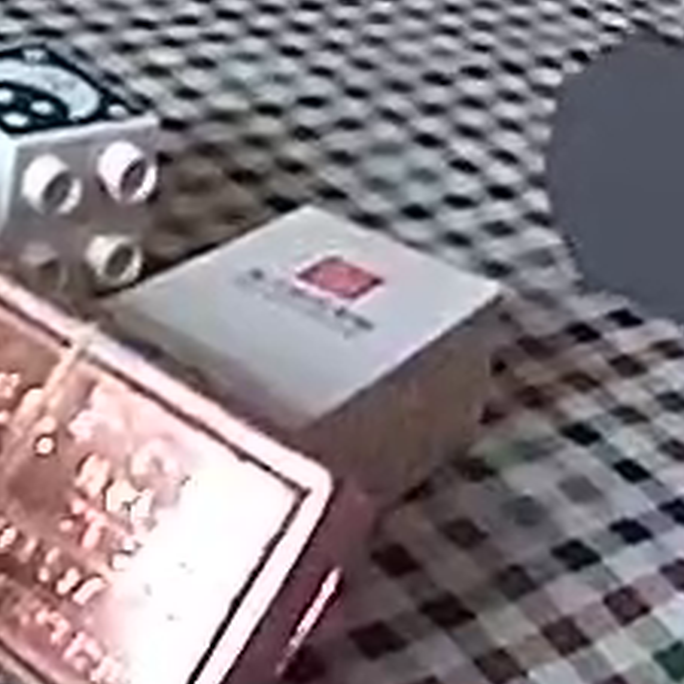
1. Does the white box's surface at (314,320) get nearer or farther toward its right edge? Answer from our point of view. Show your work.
Normal (right, down, forward): [0.18, -0.86, -0.47]
Result: farther
